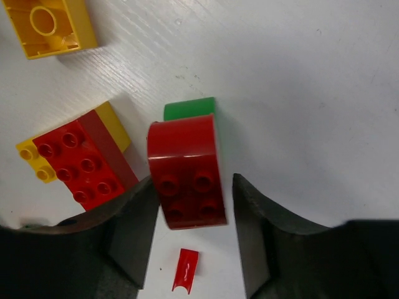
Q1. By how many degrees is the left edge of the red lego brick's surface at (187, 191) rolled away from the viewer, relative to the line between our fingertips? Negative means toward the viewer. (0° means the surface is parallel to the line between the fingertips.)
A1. 0

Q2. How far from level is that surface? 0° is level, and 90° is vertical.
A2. 4°.

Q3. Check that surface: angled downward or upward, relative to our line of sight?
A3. Down.

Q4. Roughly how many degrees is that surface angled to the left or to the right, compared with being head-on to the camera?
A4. 4° left.

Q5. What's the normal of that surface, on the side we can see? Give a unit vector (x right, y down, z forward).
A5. x=-0.02, y=0.48, z=-0.88

